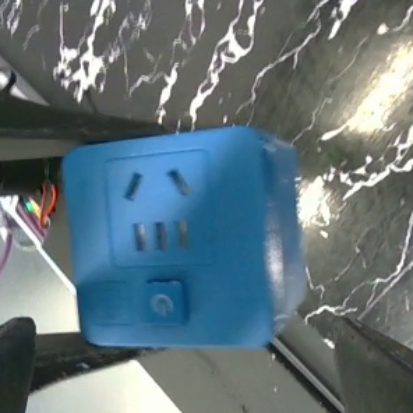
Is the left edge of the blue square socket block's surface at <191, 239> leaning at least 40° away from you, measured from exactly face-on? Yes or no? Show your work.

Normal (right, down, forward): x=-0.30, y=0.02, z=-0.95
Result: no

